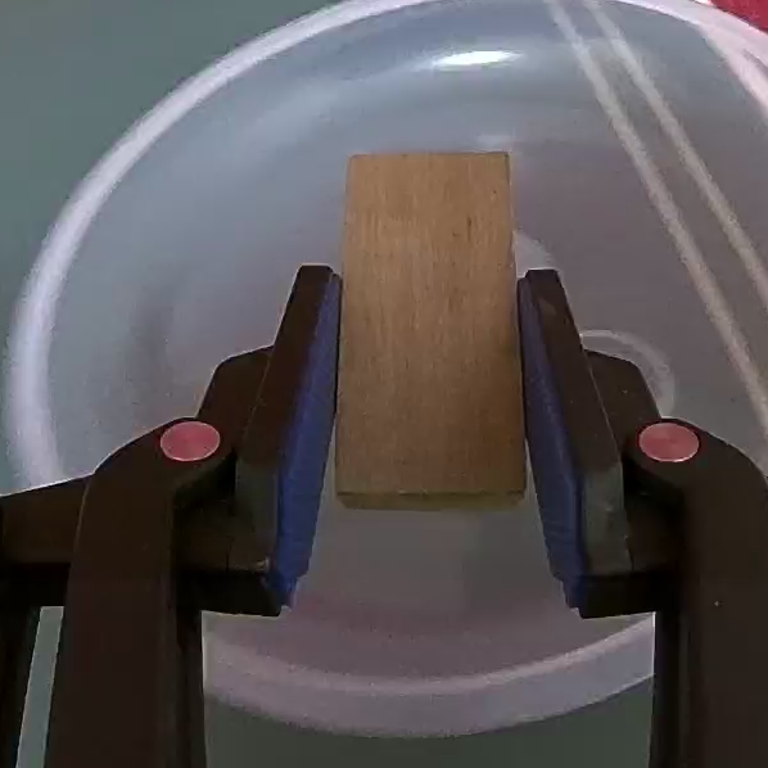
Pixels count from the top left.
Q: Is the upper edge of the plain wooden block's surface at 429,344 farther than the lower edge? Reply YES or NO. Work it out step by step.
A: Normal (right, down, forward): [-0.09, -0.28, -0.96]
Result: YES
